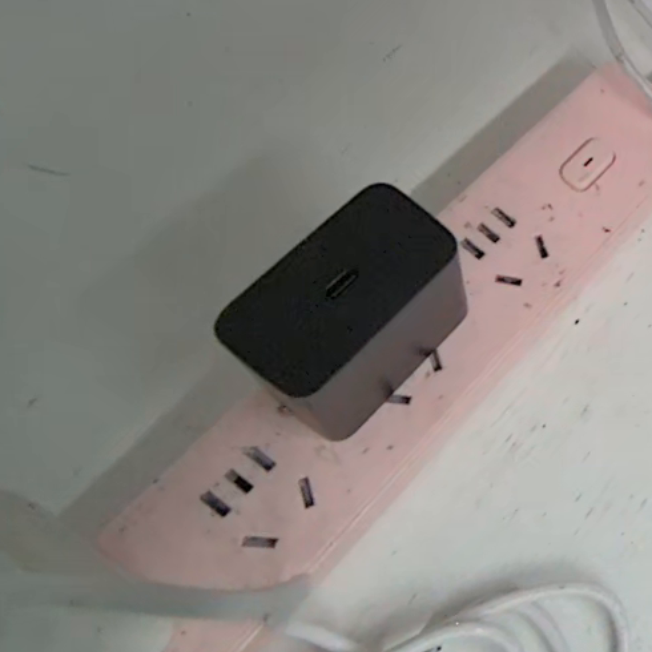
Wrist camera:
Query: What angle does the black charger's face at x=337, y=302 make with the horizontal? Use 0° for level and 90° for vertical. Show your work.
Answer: Normal (right, down, forward): [-0.16, -0.28, -0.95]
Up: [-0.17, -0.29, -0.94]
Result: 1°
